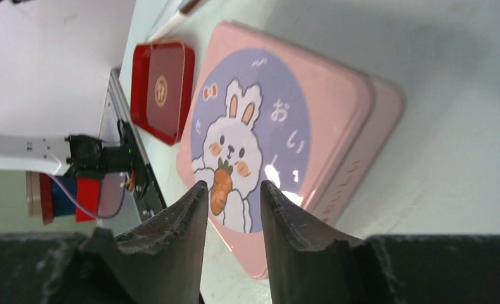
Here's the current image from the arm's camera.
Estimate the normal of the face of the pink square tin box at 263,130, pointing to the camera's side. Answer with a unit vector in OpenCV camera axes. x=-0.75, y=0.03, z=-0.66
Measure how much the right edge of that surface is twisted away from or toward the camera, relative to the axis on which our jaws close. Toward by 51 degrees
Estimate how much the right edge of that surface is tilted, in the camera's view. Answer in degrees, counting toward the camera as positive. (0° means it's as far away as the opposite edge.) 46
